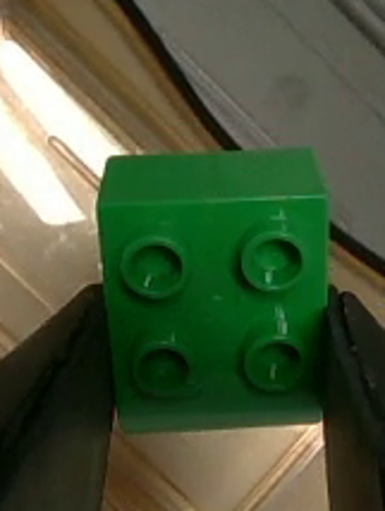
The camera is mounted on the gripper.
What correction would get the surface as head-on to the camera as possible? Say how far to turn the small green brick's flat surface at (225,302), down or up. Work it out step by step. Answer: Normal (right, down, forward): [-0.01, 0.38, -0.93]
Result: Turn it up by 25 deg.
